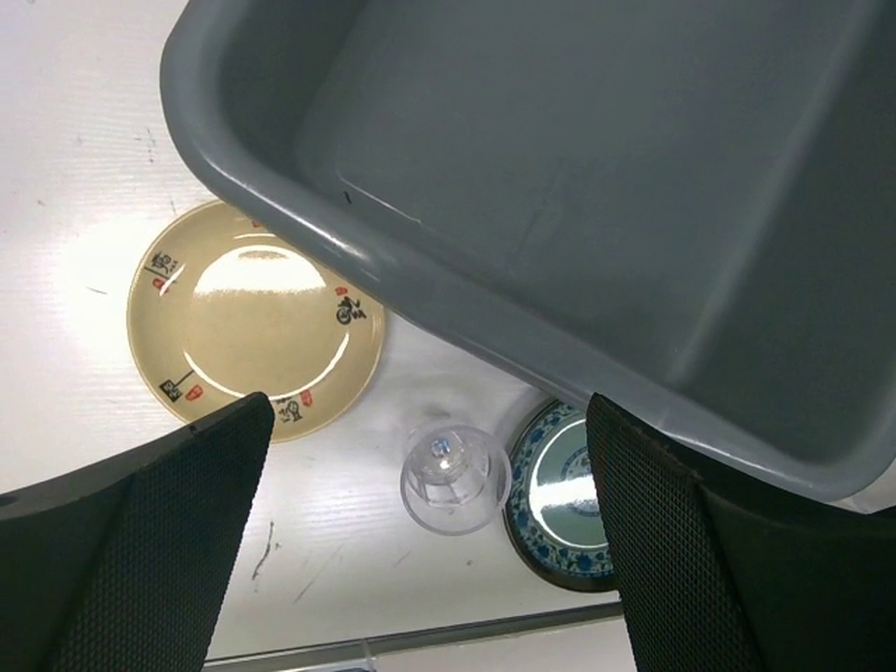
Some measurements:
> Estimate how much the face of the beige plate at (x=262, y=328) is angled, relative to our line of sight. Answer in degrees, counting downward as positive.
4
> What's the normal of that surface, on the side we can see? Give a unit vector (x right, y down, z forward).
x=0.18, y=0.08, z=-0.98
